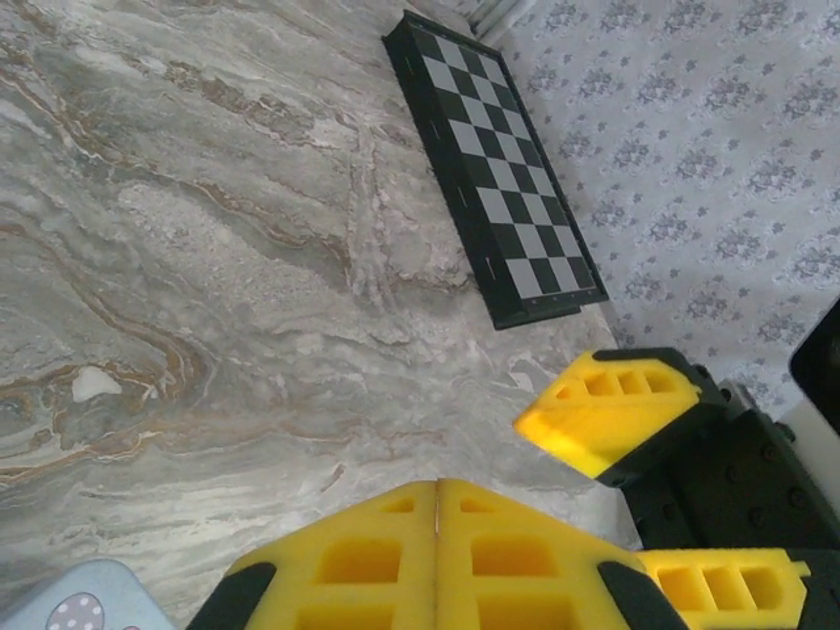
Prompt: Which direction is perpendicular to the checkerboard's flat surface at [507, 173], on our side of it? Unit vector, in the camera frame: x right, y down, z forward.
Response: (0.64, -0.37, -0.67)

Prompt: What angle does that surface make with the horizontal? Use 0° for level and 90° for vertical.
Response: 0°

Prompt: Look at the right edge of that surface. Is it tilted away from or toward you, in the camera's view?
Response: away

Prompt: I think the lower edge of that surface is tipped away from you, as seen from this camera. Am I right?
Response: no

